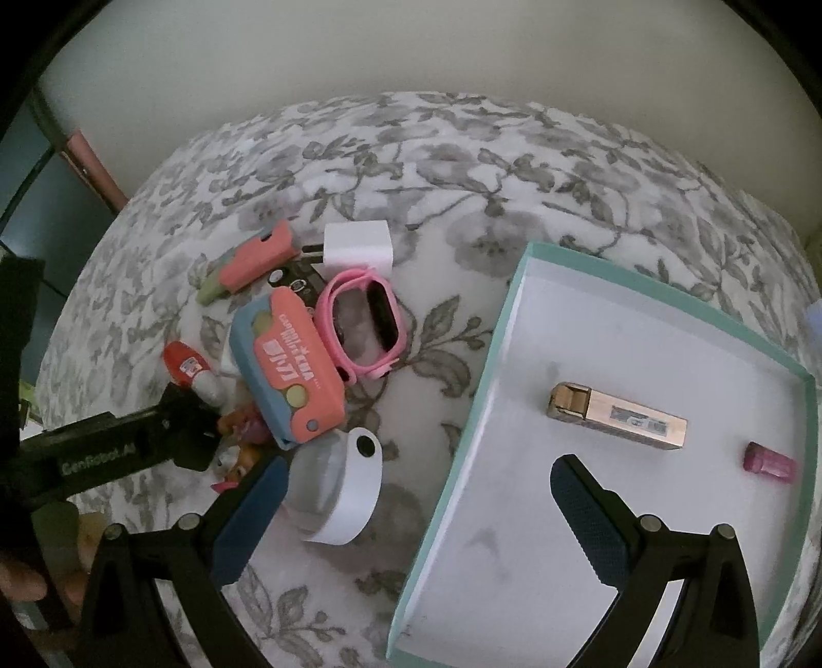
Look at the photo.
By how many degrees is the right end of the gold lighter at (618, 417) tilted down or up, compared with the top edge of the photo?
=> 18° down
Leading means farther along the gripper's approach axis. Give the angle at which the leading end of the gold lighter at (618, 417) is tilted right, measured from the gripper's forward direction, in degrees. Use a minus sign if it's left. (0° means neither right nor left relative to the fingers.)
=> -69
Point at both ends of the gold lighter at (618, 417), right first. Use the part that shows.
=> (685, 438) and (550, 395)
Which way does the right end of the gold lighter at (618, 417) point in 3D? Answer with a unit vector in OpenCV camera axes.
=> x=0.91, y=0.26, z=-0.33
